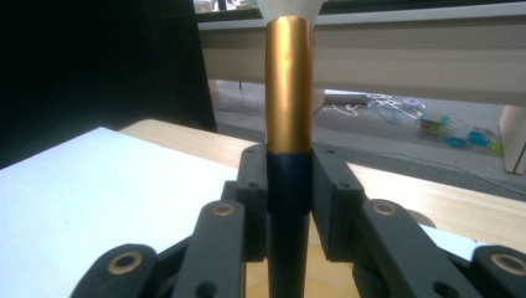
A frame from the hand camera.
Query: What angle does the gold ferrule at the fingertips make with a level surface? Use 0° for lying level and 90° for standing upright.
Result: 63°.
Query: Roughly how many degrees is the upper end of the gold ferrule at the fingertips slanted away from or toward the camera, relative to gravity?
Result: 27° away.
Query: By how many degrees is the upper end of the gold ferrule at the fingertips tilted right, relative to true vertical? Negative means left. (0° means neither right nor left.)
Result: 2
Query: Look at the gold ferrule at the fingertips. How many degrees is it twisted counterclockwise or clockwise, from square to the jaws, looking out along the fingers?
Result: 0°.
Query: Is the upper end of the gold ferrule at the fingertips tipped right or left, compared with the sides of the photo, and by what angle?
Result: 1° right.
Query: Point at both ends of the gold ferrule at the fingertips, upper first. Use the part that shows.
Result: x=291, y=16 and x=290, y=152
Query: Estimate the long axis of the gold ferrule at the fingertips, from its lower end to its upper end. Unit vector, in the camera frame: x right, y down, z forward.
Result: (0.00, -1.00, -0.05)
